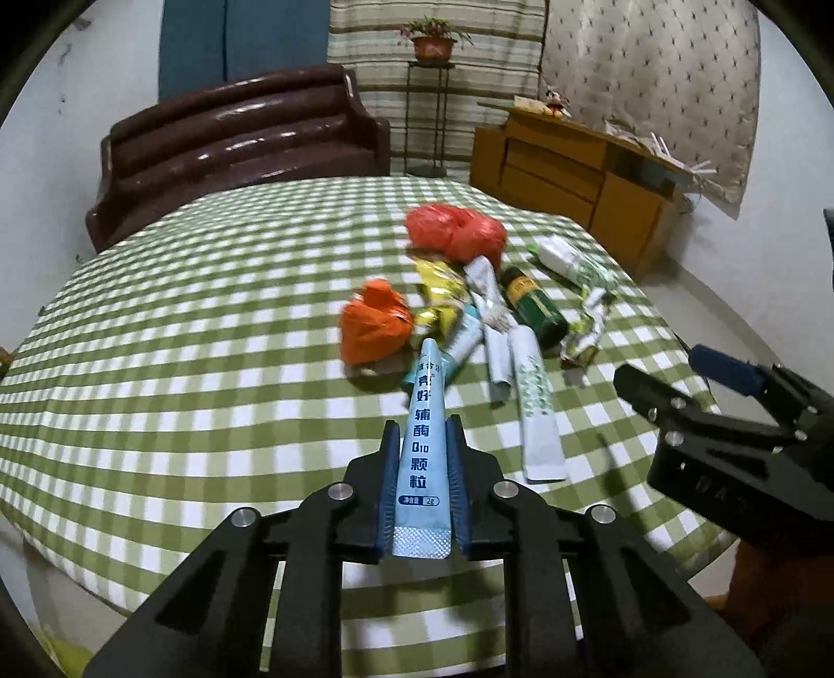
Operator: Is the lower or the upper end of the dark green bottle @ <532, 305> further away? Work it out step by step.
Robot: Ends: upper <502, 268>; lower <561, 342>
Axis, lower to upper (right, down, forward): x=-0.25, y=-0.67, z=0.70
Result: Upper
